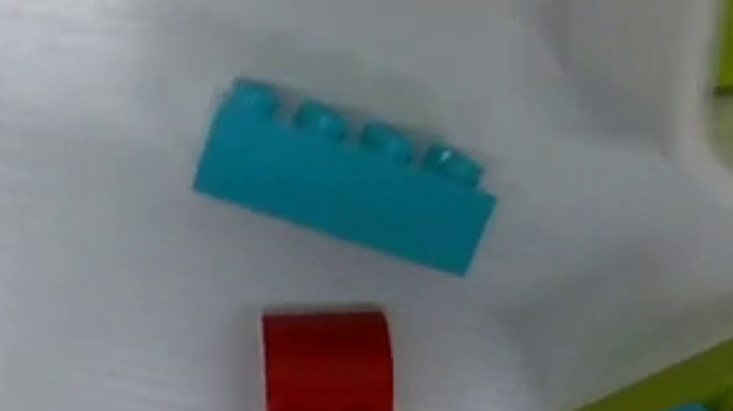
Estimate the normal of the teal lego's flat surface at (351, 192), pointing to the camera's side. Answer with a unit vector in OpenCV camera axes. (0.13, 0.22, -0.97)
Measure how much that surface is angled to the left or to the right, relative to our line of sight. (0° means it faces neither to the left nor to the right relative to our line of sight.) to the right by 7°
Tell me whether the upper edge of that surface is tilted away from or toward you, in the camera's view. toward me
